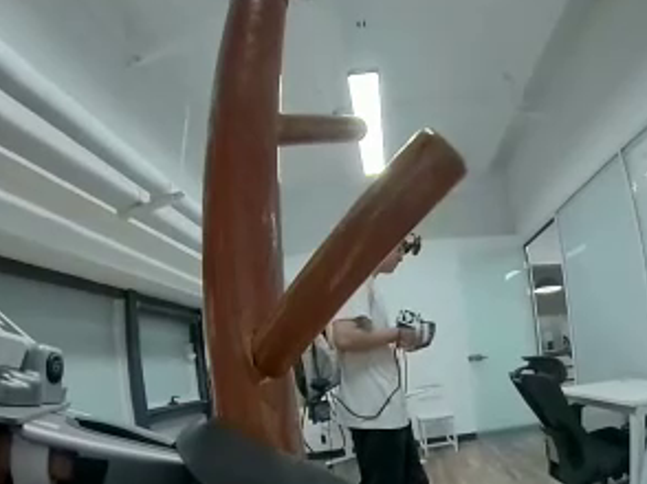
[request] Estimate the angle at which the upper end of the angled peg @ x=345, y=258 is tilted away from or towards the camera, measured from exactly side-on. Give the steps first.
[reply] Ends: upper x=449, y=143; lower x=254, y=378
Axis, lower to upper (right, down, forward): (0.59, -0.75, -0.30)
Result: Towards by 21°.
